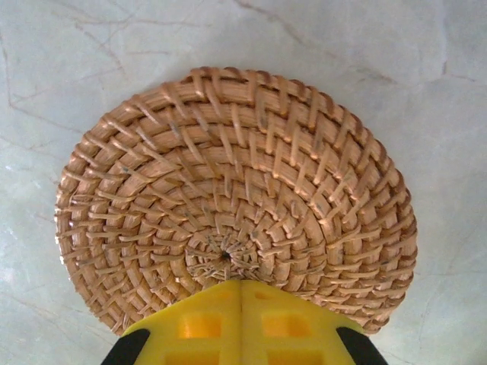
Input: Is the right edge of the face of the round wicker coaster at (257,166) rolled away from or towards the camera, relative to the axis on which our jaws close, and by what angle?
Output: 5° towards
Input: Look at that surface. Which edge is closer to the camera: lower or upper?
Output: upper
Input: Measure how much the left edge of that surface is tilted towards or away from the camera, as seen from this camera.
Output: 2° away
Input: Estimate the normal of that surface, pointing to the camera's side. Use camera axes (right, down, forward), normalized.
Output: [-0.08, 0.37, -0.93]
